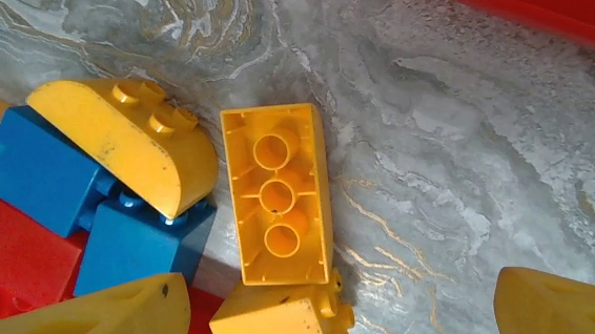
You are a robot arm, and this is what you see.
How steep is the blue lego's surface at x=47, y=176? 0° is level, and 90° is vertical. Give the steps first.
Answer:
Normal (right, down, forward): x=-0.20, y=0.24, z=-0.95
Up: x=-0.21, y=0.24, z=-0.95
Result: 0°
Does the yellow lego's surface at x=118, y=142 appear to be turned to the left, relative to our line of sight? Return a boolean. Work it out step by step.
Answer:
Normal (right, down, forward): x=-0.19, y=0.23, z=-0.96
Result: True
